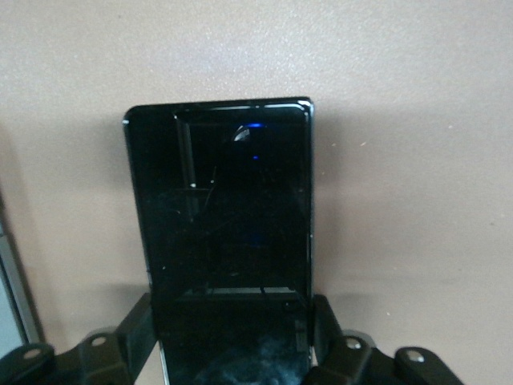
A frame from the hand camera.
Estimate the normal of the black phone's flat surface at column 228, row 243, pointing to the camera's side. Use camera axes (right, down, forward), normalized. (-0.02, 0.28, -0.96)
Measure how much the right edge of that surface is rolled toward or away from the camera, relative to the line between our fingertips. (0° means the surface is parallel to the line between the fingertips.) 2 degrees toward the camera.
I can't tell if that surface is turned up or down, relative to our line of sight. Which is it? Down.
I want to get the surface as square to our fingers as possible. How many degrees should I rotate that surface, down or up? Turn it 10 degrees up.
